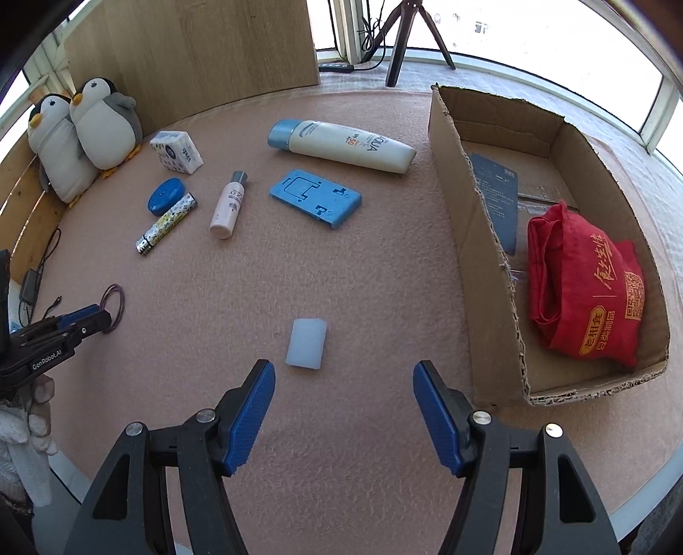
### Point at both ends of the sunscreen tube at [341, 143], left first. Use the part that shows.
[269, 132] and [413, 163]

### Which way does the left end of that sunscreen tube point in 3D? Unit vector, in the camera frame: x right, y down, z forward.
x=-0.90, y=-0.37, z=0.24

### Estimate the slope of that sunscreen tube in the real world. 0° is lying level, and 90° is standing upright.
3 degrees

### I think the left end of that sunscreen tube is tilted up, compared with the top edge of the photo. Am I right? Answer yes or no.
yes

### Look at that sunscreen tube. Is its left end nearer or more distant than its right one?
more distant

